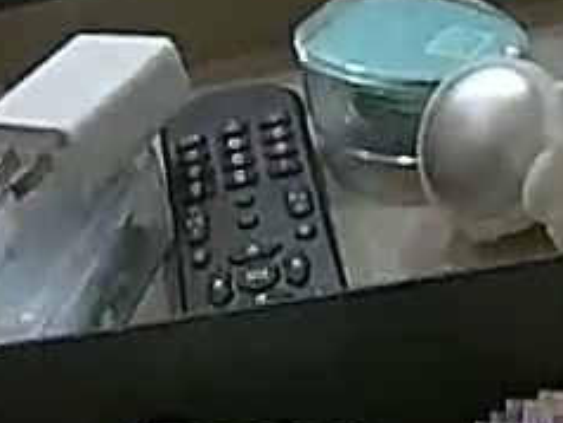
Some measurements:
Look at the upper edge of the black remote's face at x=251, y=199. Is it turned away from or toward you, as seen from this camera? Away from me.
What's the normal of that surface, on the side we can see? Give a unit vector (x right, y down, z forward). (-0.21, -0.78, -0.59)
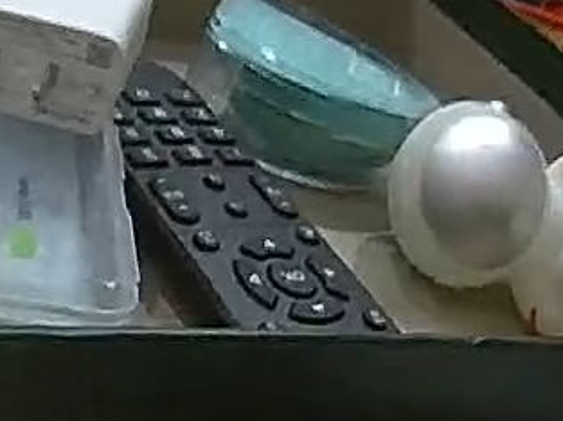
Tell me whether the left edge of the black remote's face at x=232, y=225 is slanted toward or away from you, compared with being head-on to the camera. Toward me.
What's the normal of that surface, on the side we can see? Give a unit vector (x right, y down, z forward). (0.33, -0.80, -0.51)
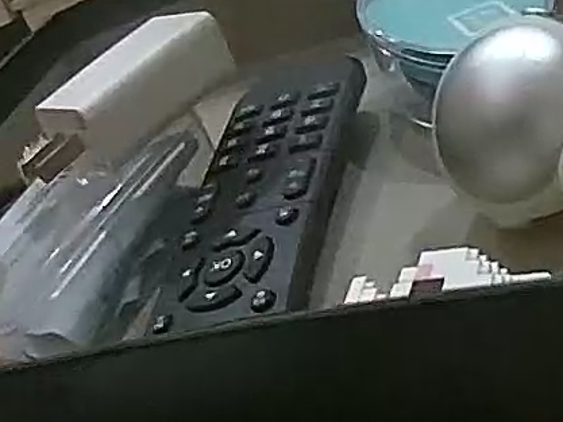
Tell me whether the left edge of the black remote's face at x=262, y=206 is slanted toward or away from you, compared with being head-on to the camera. Away from me.
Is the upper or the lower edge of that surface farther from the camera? The upper edge.
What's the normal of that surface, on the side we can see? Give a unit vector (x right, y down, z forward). (-0.40, -0.74, -0.55)
